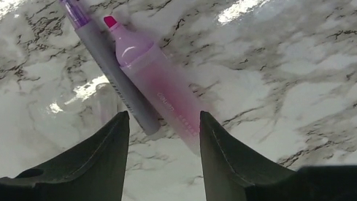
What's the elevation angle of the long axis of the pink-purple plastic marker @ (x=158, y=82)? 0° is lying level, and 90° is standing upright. 0 degrees
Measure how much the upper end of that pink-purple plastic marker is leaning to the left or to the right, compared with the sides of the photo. 36 degrees to the left
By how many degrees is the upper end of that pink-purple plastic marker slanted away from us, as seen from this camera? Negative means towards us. -22
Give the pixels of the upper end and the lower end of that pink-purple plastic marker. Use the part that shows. (x=108, y=14) and (x=207, y=148)
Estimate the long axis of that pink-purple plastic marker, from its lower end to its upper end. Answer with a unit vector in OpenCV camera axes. (-0.53, -0.73, -0.43)
